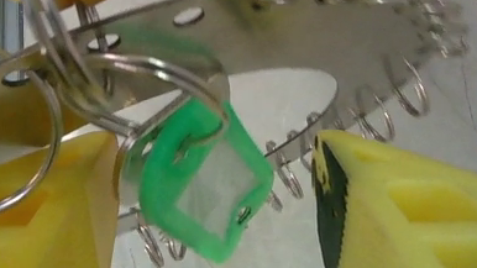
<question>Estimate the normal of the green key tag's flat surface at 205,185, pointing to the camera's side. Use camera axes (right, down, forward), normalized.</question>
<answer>(0.67, 0.49, -0.56)</answer>
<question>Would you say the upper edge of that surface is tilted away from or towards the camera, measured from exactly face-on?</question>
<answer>towards the camera</answer>
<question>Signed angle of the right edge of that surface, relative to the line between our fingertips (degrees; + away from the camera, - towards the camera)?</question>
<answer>39</answer>
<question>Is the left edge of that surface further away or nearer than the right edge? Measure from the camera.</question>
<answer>nearer</answer>
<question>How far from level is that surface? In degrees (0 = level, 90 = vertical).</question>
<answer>70°</answer>
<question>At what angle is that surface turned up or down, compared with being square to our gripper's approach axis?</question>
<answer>4° up</answer>
